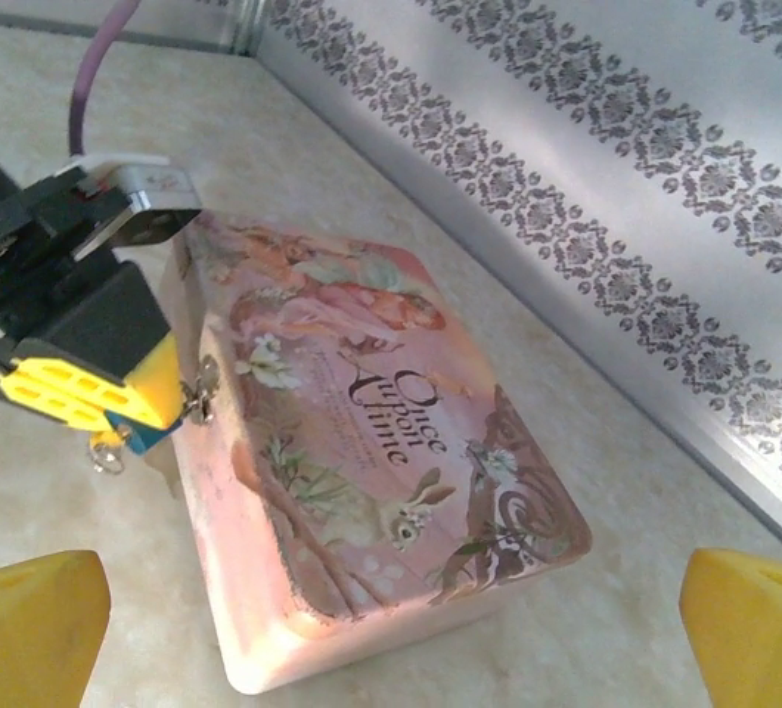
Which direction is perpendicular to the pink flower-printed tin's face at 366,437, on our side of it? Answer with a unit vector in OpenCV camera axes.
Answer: [0.46, -0.65, -0.61]
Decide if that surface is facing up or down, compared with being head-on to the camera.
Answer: up
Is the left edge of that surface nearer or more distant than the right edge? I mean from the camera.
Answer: nearer
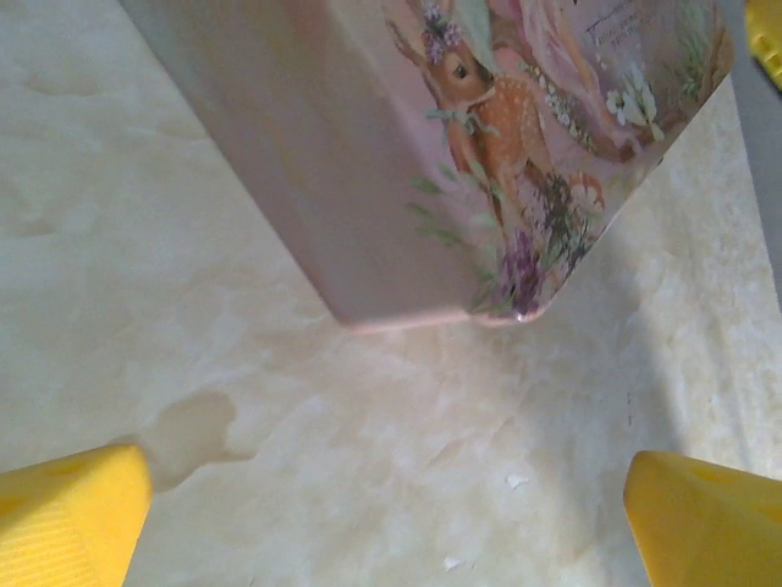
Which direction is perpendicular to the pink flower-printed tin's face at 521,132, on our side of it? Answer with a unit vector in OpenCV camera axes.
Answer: [0.57, -0.14, -0.81]
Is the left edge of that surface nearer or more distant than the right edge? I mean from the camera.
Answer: nearer
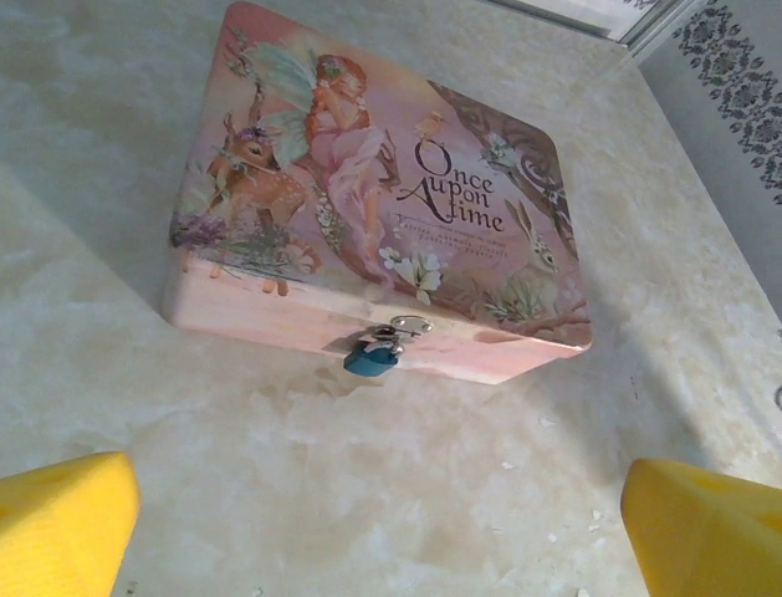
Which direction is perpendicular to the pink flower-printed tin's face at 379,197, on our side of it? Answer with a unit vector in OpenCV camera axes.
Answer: [0.46, -0.40, -0.79]
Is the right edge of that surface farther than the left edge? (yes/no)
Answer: yes
